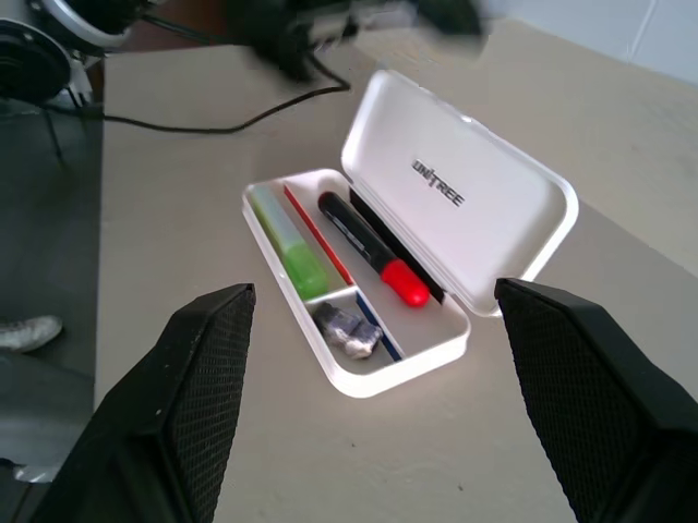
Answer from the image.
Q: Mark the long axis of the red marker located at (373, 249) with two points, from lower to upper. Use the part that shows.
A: (425, 304) and (321, 195)
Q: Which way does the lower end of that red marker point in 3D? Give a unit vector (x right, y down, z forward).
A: (0.52, 0.60, -0.61)
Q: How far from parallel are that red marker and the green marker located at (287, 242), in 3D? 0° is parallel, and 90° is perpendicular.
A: 4 degrees
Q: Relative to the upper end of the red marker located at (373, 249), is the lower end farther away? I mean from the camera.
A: No
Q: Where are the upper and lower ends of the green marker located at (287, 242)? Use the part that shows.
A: (254, 187) and (320, 295)
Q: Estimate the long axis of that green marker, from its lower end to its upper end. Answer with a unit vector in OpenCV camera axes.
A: (-0.45, -0.63, 0.64)
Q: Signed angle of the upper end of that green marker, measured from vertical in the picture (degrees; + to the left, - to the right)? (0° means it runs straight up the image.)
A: 31
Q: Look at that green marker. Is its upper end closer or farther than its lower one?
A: Farther
